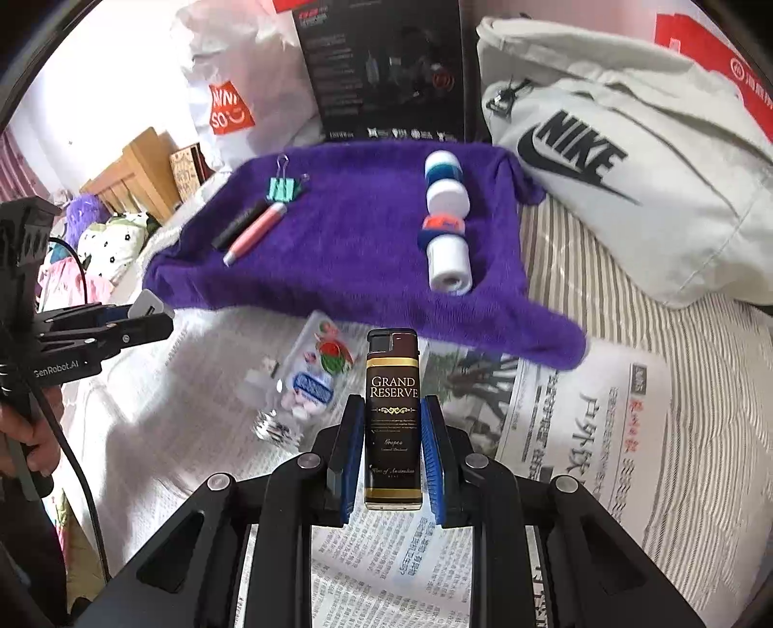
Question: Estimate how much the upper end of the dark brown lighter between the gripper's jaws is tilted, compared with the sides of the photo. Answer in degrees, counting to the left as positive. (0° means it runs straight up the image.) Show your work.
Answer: Ends: upper 392,328; lower 393,510
Result: 0

